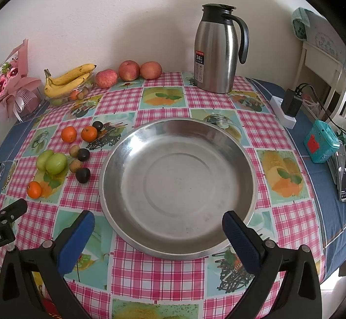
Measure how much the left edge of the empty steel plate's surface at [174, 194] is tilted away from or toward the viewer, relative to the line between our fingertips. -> 6 degrees away
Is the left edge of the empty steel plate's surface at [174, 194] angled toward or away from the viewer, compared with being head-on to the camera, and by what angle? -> 0 degrees
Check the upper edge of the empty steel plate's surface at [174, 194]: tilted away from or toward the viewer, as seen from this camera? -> Away
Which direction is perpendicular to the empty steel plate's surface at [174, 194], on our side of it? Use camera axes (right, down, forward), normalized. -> [-0.01, -0.58, -0.81]
